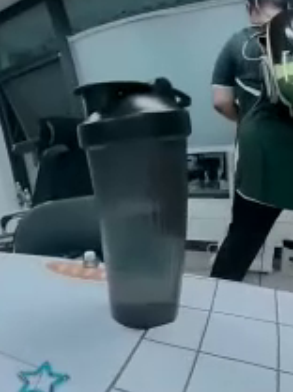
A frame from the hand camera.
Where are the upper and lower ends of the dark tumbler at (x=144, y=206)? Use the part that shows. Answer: (x=133, y=76) and (x=139, y=328)
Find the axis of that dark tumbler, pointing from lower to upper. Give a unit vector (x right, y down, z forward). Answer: x=-0.03, y=-0.97, z=-0.23
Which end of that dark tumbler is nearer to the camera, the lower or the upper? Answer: The upper end.
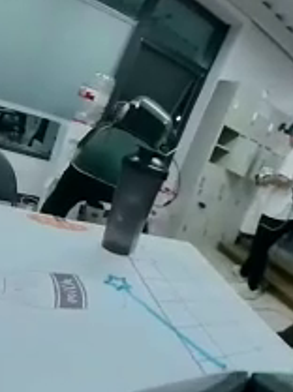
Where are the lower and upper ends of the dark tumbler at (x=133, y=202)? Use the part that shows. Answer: (x=115, y=253) and (x=152, y=151)
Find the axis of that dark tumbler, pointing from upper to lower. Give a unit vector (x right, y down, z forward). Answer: x=-0.34, y=0.91, z=0.24
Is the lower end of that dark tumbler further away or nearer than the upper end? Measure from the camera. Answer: Further away.
